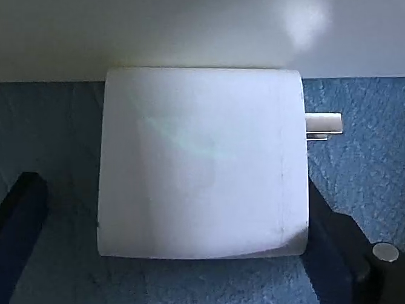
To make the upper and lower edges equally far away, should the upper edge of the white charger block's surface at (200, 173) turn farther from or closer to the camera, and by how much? turn it closer to the camera by 4°
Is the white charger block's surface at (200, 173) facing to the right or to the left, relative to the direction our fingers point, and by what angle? to the left by 3°
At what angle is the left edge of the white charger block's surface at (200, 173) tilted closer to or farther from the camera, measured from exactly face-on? closer to the camera by 4°
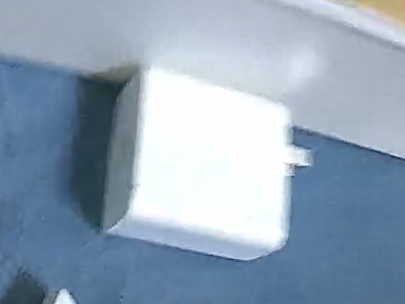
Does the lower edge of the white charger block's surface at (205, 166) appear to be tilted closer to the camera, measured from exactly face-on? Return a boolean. true
